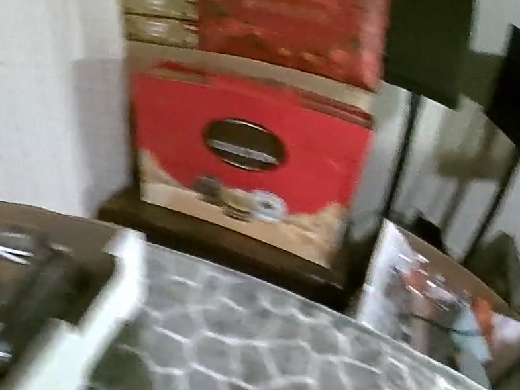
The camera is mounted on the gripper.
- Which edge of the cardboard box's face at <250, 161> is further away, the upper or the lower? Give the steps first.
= Normal (right, down, forward): (-0.26, 0.49, -0.83)
Result: Lower.
